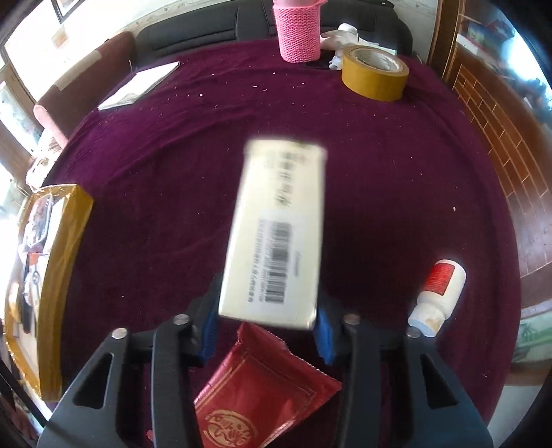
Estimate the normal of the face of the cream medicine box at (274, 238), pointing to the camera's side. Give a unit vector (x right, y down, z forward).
(0.01, -0.38, -0.92)
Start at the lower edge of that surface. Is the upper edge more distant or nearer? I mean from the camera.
more distant
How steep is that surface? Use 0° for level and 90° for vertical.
6°
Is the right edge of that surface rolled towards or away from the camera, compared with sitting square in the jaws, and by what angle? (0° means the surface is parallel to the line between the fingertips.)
2° towards the camera
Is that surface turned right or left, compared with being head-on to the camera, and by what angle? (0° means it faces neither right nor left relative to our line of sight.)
1° right
